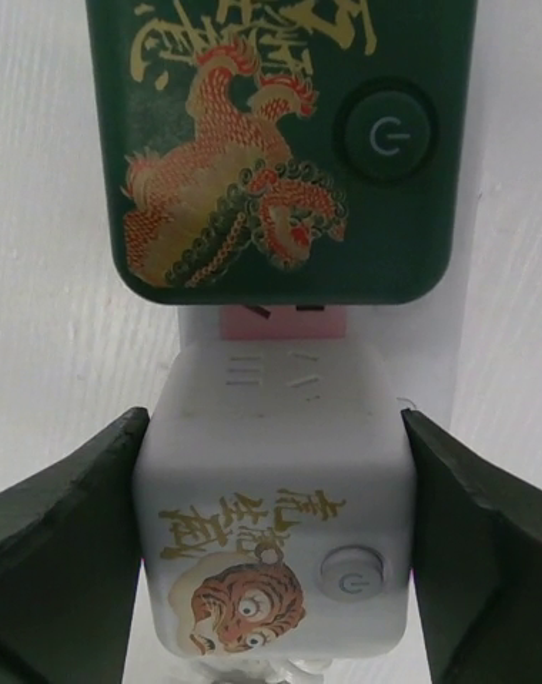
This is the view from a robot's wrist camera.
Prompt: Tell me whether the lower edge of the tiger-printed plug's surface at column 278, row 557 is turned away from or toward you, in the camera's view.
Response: Away from me

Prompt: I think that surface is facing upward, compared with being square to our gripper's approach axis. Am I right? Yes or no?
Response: Yes

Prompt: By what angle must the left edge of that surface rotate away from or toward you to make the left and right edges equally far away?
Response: 0 degrees

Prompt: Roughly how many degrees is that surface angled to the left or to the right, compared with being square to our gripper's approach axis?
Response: 1 degree to the right

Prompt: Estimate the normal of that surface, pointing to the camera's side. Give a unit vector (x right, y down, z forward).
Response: [-0.01, 0.35, -0.94]

